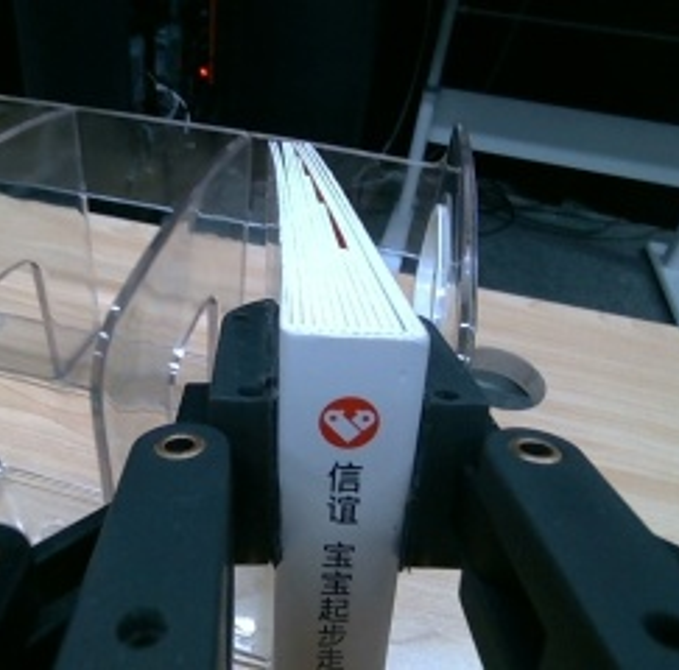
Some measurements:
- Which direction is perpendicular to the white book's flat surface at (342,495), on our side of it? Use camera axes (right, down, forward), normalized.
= x=0.12, y=0.41, z=-0.90
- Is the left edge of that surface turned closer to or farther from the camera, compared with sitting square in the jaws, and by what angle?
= Closer by 1°
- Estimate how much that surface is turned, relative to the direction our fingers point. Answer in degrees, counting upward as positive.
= -6
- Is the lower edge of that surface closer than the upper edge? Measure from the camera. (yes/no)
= No
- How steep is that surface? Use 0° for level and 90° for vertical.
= 75°
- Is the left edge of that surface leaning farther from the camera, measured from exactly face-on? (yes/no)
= No
